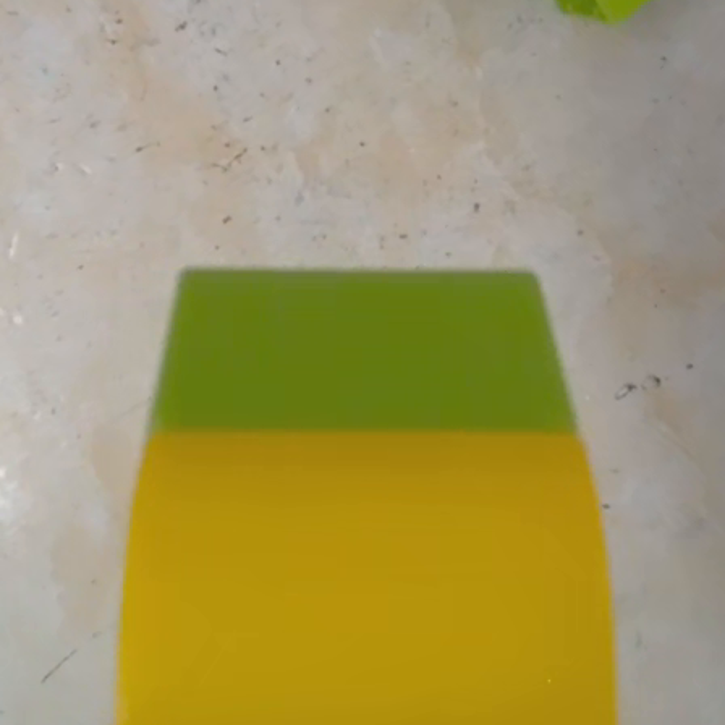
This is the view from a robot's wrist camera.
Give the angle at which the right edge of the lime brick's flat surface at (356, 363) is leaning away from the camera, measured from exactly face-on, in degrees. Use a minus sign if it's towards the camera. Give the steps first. Normal (right, down, forward): [0.01, -0.79, -0.62]
Result: 1
